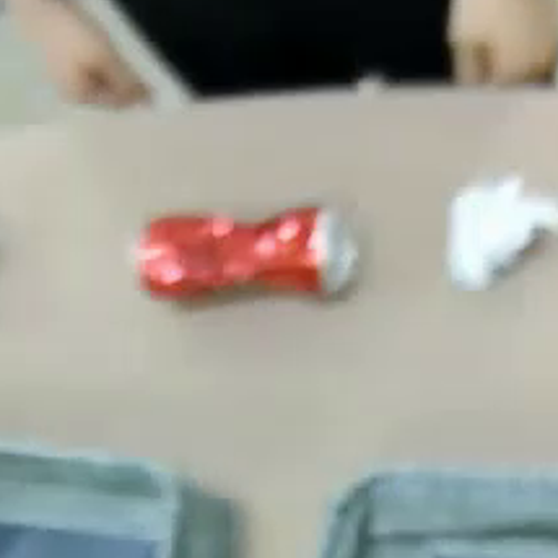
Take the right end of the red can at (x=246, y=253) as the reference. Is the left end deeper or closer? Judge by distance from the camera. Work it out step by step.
Ends: left (x=136, y=257); right (x=356, y=252)
Axis, right to left (right, down, forward): x=-0.92, y=0.01, z=0.39
Result: Deeper
